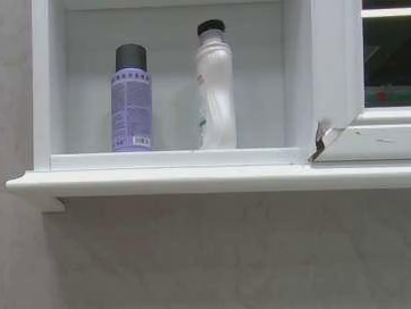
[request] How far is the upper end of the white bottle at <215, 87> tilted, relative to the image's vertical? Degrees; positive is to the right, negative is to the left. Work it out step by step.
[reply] Ends: upper <212, 19>; lower <218, 149>
Result: -3
